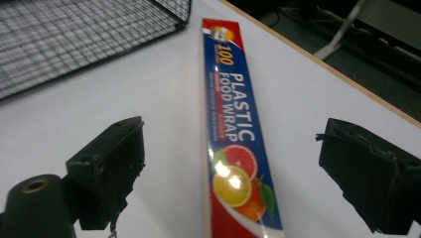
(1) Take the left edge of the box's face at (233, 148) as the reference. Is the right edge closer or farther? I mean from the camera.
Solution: farther
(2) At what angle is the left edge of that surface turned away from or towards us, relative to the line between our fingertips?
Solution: 5° towards
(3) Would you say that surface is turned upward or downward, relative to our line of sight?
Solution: up
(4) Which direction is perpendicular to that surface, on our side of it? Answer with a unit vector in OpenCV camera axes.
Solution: [0.10, -0.58, -0.81]
